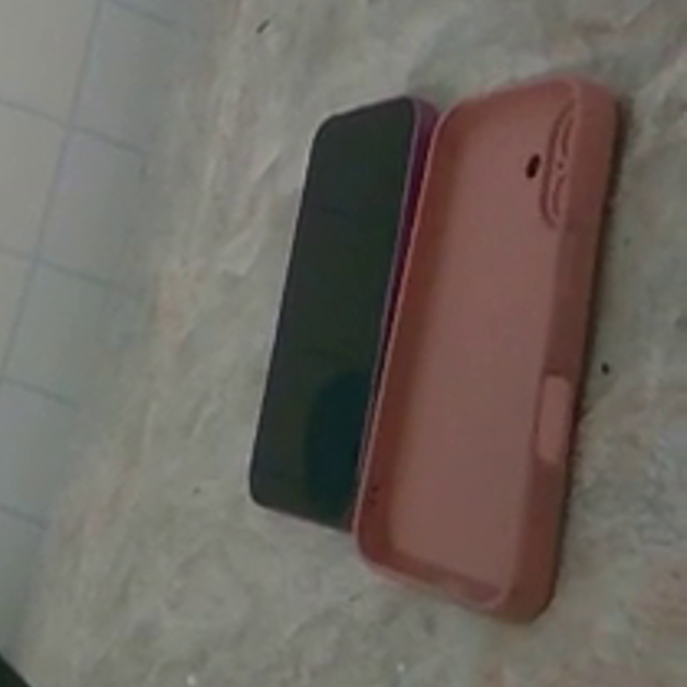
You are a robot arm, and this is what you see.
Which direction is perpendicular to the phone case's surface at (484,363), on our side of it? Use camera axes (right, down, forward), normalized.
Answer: [-0.84, -0.28, -0.46]
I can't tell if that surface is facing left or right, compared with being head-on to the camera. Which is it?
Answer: Left.
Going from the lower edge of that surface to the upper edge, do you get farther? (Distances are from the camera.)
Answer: Yes.
